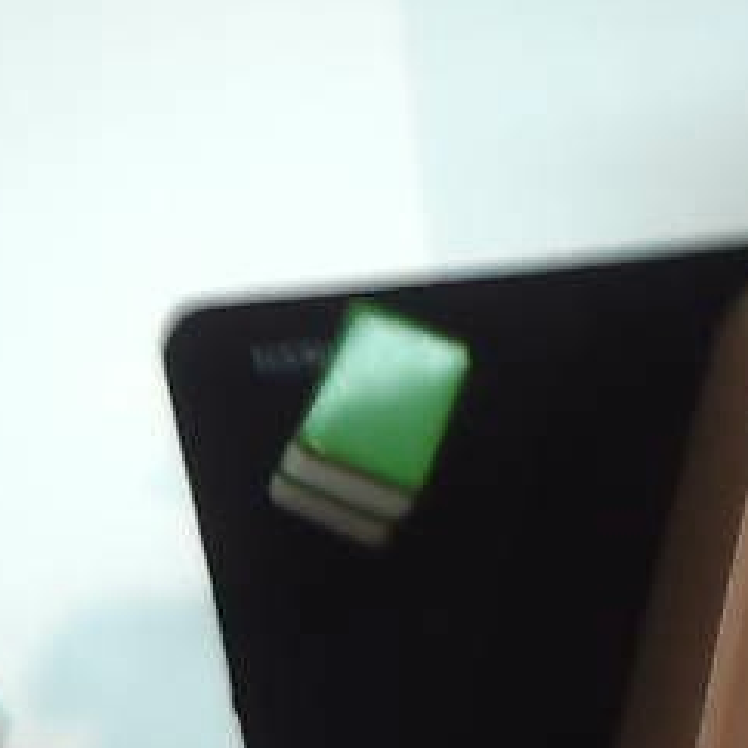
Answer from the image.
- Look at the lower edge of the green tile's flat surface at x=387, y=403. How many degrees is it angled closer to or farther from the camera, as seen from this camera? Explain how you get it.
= Normal (right, down, forward): (0.20, -0.44, -0.87)
Result: 26 degrees closer to the camera.
